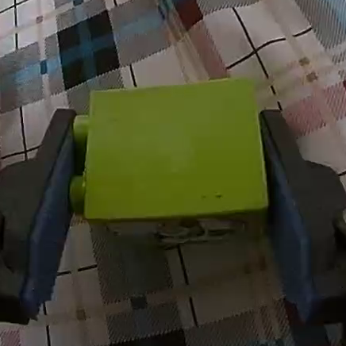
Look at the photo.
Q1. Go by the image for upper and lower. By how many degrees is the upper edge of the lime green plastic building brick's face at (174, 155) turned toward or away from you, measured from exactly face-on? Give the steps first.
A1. Normal (right, down, forward): (-0.13, -0.33, -0.93)
Result: Away by 22 degrees

